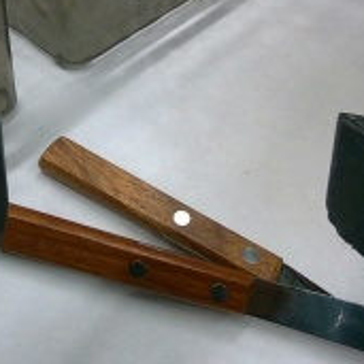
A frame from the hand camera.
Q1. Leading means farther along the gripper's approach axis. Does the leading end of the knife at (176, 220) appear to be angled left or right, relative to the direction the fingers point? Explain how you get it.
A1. Ends: left (43, 153); right (325, 295)
Axis, right to left (right, down, forward): x=-0.89, y=-0.42, z=0.16
Fingers: x=-0.10, y=-0.44, z=0.89
Result: Left

